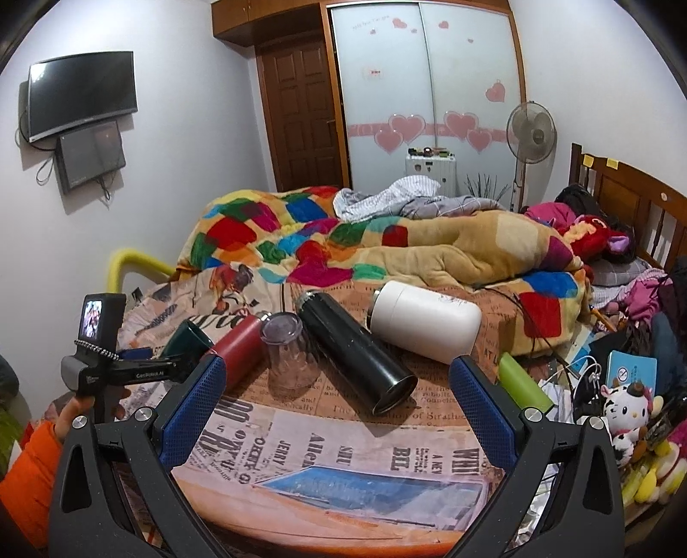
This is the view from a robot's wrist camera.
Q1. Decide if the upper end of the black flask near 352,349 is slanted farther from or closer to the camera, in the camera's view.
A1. farther

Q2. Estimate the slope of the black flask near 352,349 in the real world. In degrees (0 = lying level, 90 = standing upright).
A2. 1°

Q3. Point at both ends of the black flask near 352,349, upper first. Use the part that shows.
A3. 303,294 and 403,402

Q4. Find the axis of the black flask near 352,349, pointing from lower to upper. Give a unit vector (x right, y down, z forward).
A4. x=-0.54, y=-0.44, z=0.72

